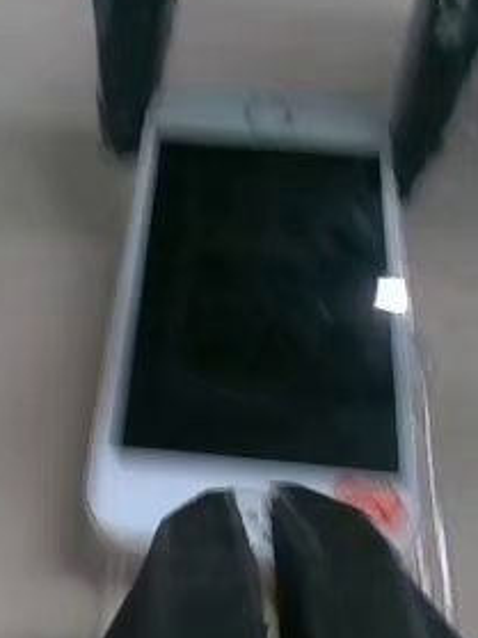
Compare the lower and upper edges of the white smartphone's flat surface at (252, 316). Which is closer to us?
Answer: Lower.
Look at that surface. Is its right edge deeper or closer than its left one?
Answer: Deeper.
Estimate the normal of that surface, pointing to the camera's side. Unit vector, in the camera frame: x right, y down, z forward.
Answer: (0.11, -0.68, -0.73)
